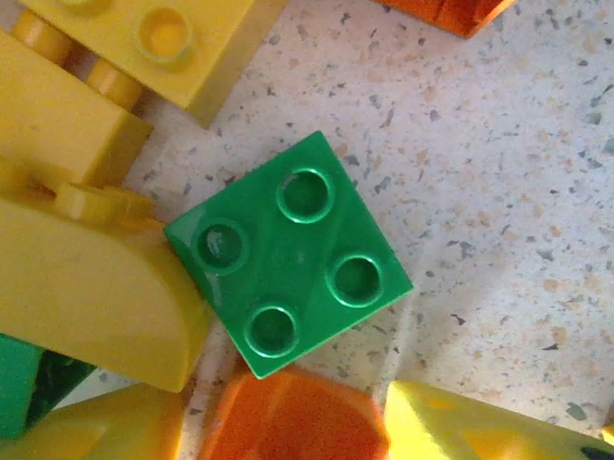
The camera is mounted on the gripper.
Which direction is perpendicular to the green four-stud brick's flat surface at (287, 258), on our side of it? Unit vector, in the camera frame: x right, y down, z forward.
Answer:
x=0.04, y=0.04, z=-1.00
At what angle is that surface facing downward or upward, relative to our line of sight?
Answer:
downward by 6 degrees
